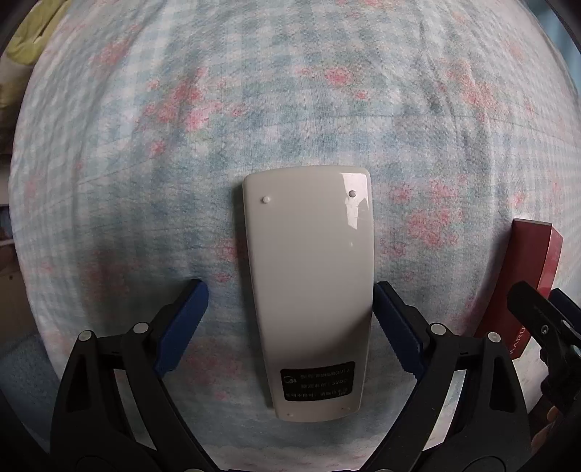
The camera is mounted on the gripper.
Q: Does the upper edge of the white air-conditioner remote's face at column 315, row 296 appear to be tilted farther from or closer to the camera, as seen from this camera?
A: closer
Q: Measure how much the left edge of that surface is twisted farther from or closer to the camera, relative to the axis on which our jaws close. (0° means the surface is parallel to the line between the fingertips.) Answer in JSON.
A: {"direction": "farther", "degrees": 1}
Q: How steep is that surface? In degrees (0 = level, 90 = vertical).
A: 1°
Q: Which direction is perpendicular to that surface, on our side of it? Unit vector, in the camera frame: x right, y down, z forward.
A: x=-0.01, y=0.14, z=-0.99
